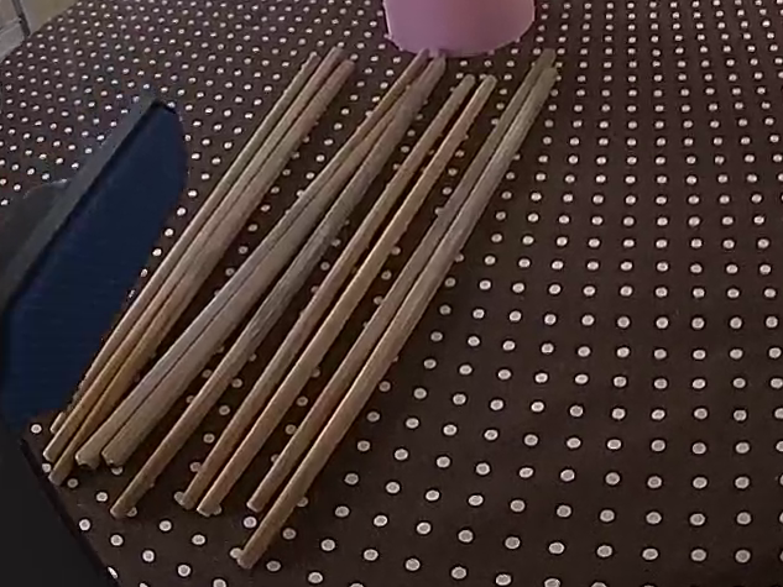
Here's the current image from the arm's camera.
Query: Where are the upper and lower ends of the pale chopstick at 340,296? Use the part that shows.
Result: 485,74 and 192,508
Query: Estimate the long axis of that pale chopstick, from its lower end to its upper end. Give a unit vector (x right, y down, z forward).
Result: x=0.43, y=-0.73, z=0.53
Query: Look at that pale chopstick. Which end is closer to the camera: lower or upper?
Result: the lower end
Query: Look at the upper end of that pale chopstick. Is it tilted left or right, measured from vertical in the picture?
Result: right
